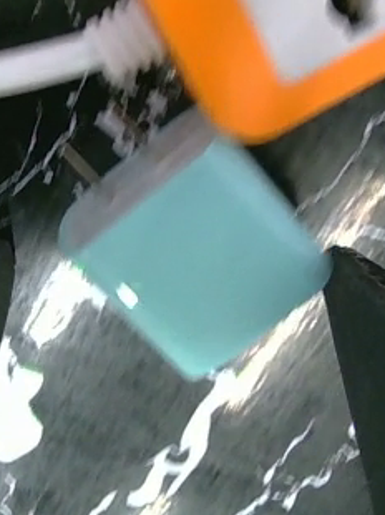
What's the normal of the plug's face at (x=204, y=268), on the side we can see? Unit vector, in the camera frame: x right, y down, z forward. [0.16, 0.41, -0.90]
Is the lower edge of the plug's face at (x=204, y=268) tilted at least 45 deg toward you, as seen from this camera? no
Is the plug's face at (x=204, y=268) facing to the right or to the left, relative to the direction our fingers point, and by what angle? right by 9 deg
